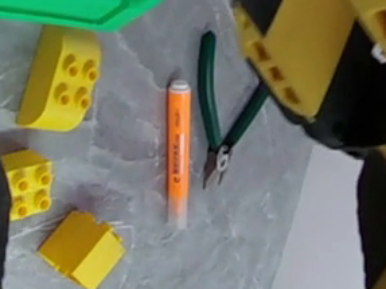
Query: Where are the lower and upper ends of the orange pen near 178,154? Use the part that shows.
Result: 178,227 and 179,79
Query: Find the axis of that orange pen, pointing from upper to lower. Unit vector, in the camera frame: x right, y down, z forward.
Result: [-0.01, 0.86, 0.51]
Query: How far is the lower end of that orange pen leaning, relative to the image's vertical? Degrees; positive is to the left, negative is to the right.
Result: 0
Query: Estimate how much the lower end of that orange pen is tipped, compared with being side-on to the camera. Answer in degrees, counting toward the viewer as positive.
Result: -32
